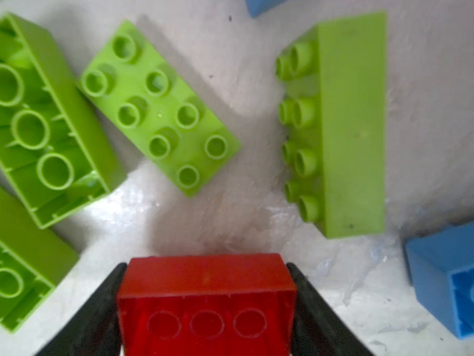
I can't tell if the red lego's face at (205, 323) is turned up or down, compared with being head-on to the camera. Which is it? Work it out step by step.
Normal (right, down, forward): [0.19, 0.15, -0.97]
Result: down

